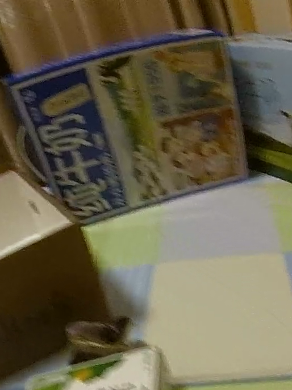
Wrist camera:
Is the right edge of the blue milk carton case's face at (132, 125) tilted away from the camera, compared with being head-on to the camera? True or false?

True.

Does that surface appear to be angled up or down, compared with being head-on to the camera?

Down.

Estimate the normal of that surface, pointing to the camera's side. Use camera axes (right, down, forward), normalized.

[0.30, 0.37, -0.88]

